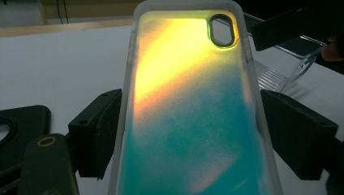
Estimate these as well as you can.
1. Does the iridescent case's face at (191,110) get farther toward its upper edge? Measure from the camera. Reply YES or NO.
YES
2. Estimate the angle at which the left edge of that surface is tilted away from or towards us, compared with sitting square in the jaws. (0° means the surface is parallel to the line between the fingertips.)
Away by 2 deg
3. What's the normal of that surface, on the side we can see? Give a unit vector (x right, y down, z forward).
x=-0.03, y=-0.32, z=-0.95
